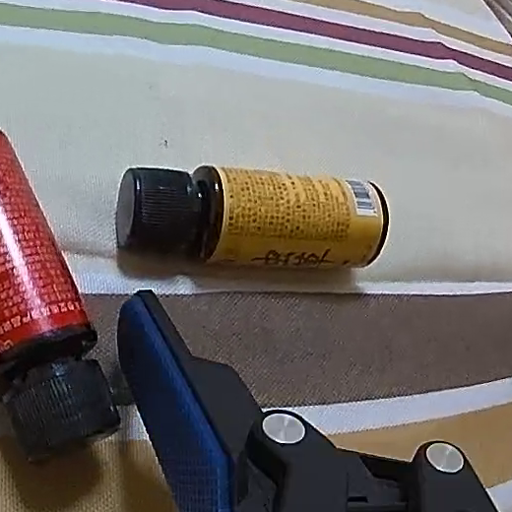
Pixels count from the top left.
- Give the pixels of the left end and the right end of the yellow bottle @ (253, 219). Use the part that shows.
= (116, 209) and (388, 228)
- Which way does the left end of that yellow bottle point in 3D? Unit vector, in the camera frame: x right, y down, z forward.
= [-0.91, -0.06, -0.41]
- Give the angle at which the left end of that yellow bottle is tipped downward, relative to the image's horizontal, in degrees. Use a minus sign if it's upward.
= -4
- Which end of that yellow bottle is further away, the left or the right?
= right
